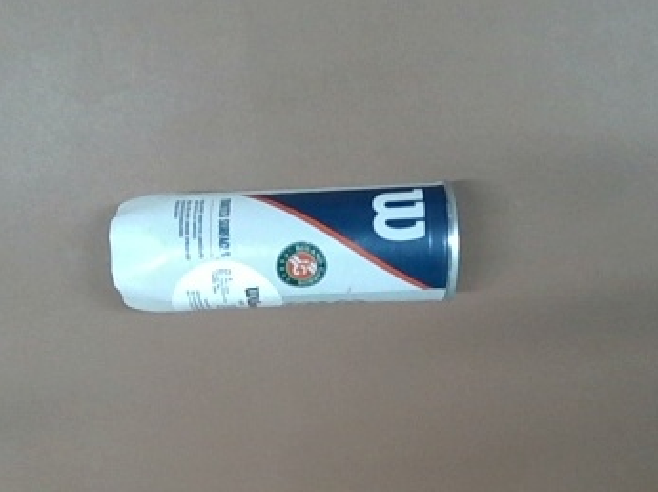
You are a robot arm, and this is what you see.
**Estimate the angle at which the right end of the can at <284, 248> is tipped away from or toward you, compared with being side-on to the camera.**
Toward by 5 degrees.

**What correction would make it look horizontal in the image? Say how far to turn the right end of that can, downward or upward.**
Turn it down by 3 degrees.

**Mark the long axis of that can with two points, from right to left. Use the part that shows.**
<456, 240> and <110, 256>

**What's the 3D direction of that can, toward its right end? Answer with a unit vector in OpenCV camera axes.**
x=1.00, y=-0.04, z=-0.02

